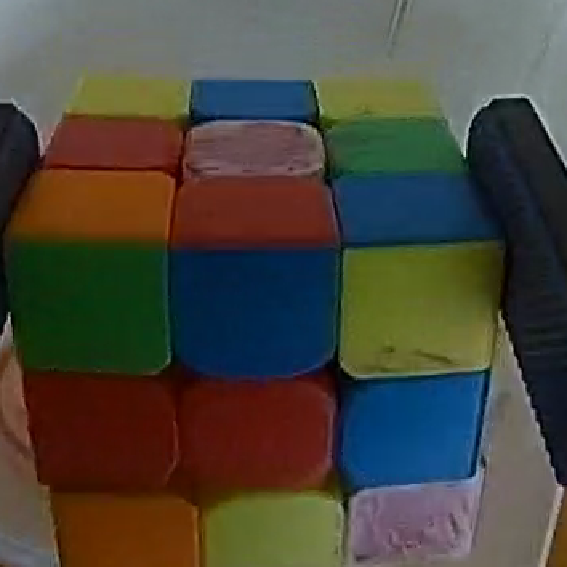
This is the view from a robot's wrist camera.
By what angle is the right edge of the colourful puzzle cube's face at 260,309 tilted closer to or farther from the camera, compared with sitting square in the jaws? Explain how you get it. Normal (right, down, forward): [0.04, 0.48, -0.88]
Line between the fingertips: [1.00, 0.00, 0.03]
Result: Farther from the camera by 1°
